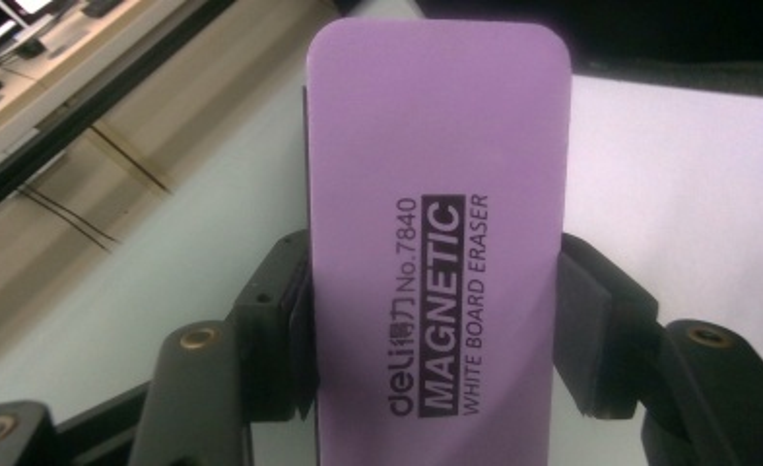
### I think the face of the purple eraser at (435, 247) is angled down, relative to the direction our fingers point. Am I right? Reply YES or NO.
NO

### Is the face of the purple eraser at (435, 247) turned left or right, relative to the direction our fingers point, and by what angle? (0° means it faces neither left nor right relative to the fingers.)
Right by 3°.

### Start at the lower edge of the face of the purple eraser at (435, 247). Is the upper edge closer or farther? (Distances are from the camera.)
Closer.

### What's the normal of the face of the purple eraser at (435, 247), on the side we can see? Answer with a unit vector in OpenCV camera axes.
(0.04, 0.12, -0.99)

